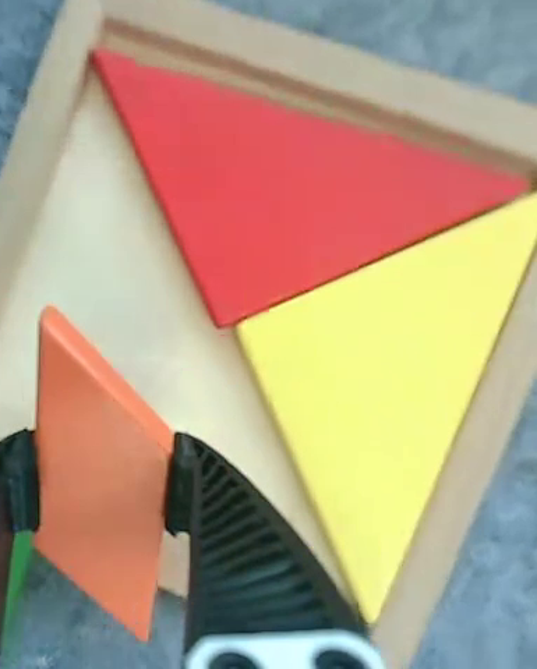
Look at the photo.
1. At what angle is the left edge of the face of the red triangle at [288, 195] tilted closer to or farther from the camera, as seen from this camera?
Closer by 6°
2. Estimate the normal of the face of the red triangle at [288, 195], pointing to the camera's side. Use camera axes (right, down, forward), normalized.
(0.08, -0.05, -1.00)
